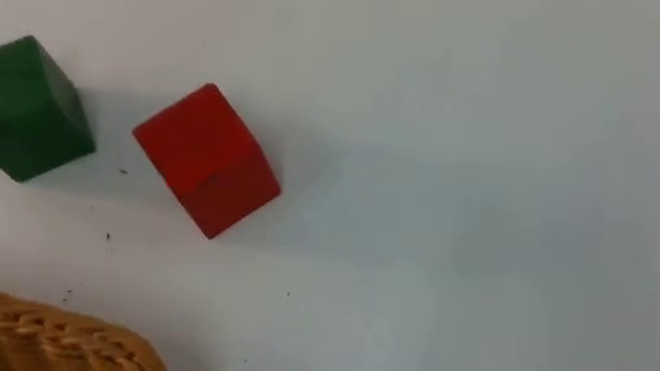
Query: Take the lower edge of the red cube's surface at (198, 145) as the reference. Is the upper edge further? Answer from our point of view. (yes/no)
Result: yes
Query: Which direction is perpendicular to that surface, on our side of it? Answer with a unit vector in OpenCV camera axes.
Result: x=-0.17, y=-0.49, z=-0.85
